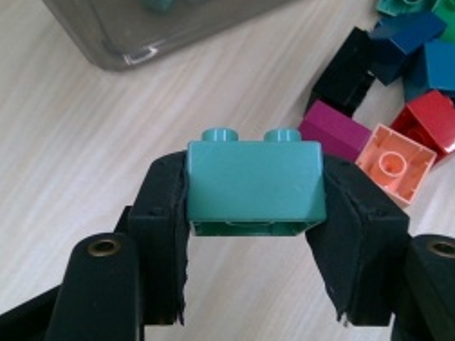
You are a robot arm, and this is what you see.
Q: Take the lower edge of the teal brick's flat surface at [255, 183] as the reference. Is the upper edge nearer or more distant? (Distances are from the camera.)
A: More distant.
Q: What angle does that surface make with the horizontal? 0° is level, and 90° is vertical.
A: 8°.
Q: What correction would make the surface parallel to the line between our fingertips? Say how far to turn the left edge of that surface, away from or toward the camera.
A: Turn it 2° toward the camera.
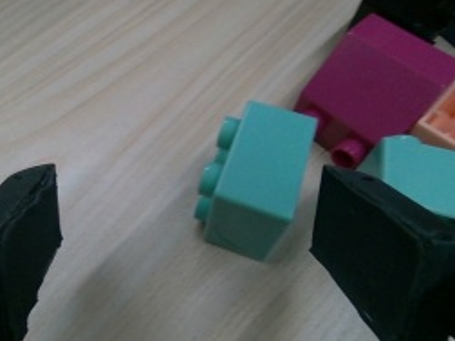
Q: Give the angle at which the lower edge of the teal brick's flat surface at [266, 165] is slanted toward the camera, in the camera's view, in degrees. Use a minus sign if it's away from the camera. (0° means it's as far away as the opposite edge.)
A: 29
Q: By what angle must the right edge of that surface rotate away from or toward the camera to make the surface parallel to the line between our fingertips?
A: Turn it 1° toward the camera.
